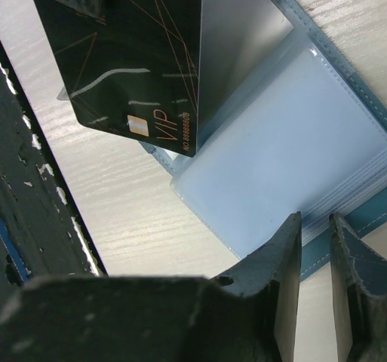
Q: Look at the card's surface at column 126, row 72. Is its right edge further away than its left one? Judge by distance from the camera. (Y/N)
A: N
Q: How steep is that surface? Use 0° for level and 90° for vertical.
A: 37 degrees
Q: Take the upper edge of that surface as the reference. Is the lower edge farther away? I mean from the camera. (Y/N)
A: Y
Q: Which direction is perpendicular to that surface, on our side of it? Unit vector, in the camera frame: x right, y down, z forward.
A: (-0.26, 0.75, -0.60)
